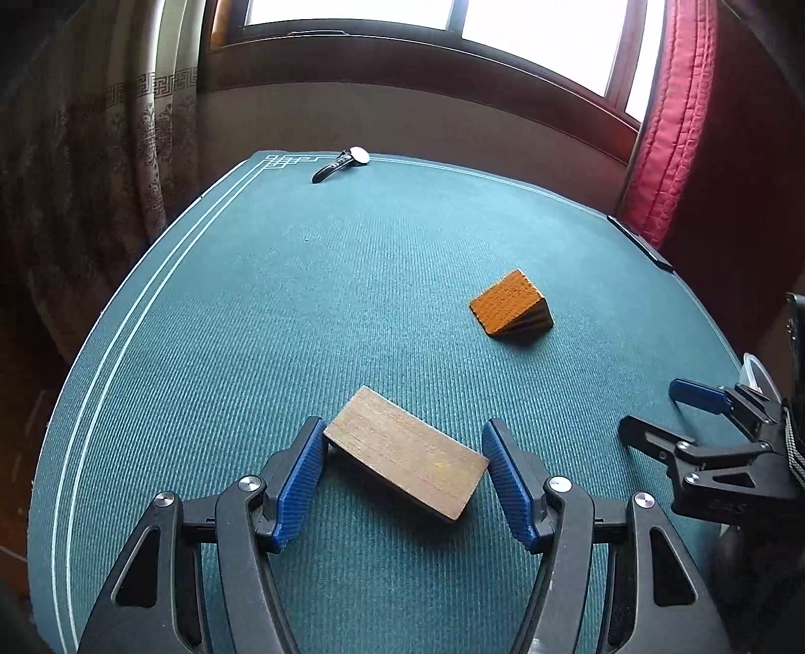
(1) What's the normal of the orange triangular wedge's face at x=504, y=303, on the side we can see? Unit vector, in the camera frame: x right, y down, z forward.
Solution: [-0.55, -0.40, -0.73]
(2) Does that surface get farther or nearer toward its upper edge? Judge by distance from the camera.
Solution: Farther
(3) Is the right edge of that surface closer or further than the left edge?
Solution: Closer
